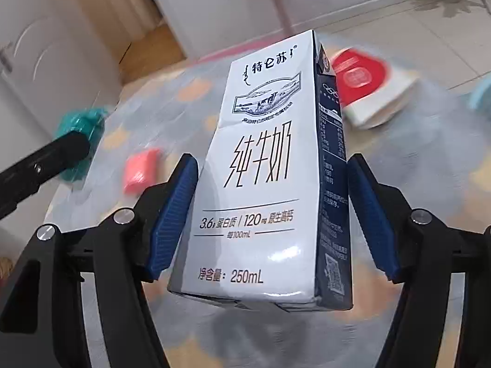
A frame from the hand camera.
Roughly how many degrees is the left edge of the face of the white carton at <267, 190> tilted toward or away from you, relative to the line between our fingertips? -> Away from me by 26 deg.
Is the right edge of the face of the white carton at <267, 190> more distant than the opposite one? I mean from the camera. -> No.
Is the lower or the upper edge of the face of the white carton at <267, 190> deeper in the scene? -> The upper edge.
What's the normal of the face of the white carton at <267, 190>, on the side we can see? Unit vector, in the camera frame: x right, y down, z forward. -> [-0.50, -0.46, -0.73]
